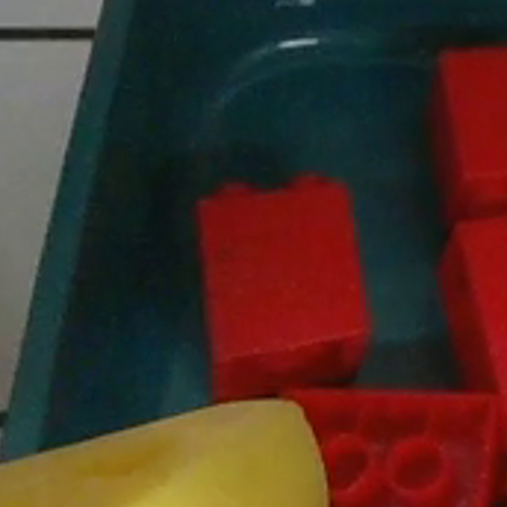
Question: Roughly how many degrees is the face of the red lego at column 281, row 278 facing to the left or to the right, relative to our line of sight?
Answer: 4° to the right.

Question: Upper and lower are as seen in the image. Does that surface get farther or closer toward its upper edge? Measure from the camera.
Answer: Farther.

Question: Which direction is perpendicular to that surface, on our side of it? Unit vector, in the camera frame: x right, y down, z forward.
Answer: (0.05, -0.36, -0.93)

